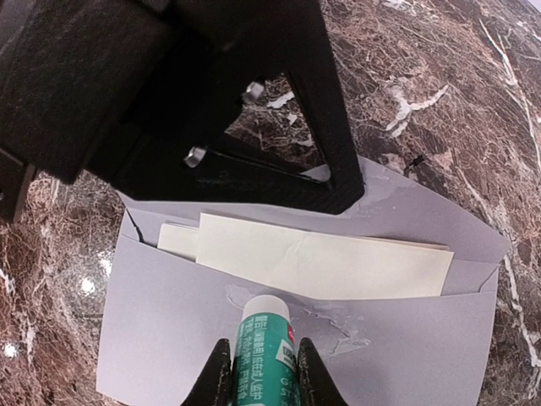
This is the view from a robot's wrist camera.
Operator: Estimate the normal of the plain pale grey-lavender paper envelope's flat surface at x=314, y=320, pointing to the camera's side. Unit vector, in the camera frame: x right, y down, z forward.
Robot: [0.00, -0.25, -0.97]
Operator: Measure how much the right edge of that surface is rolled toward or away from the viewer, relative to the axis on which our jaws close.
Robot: toward by 1 degree
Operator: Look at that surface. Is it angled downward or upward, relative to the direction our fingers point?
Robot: up
